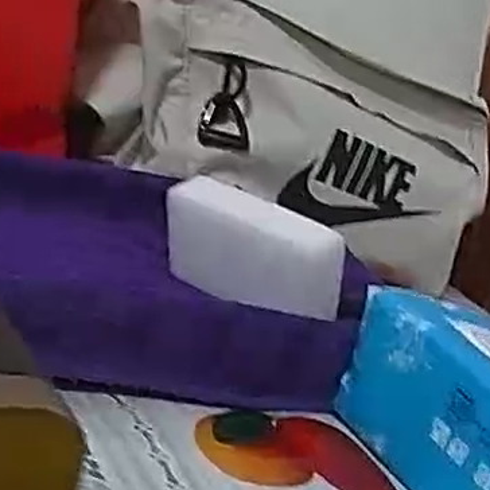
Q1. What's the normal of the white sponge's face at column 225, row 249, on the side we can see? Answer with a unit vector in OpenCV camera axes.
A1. x=-0.56, y=0.25, z=-0.79

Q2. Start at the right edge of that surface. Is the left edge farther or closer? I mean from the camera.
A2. Farther.

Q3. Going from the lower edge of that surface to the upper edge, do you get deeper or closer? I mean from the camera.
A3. Closer.

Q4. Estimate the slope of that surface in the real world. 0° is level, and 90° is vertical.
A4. 76°.

